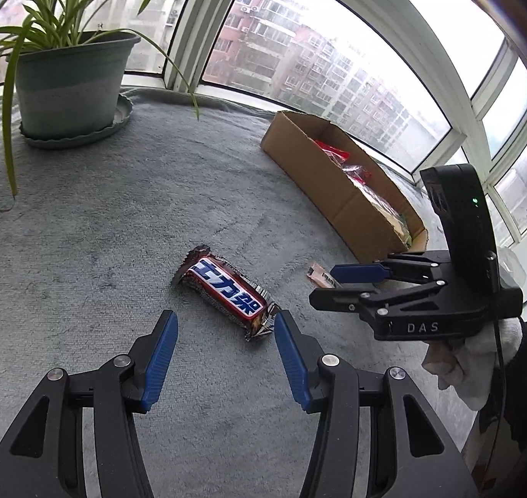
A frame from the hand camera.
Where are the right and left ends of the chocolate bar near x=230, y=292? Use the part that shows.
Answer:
x=275, y=327 and x=185, y=256
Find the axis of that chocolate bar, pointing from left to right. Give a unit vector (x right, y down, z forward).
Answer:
[0.77, 0.63, 0.13]
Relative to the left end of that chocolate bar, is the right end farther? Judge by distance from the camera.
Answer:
Yes
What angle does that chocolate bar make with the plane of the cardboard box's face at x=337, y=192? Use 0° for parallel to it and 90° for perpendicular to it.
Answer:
23°
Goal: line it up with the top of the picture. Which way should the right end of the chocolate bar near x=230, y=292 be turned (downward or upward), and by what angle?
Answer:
Turn it upward by 38°
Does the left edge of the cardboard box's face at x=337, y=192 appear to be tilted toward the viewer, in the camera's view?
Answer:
No
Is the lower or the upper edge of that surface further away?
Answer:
The lower edge
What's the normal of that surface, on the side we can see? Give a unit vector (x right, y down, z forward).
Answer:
[-0.71, 0.36, -0.60]
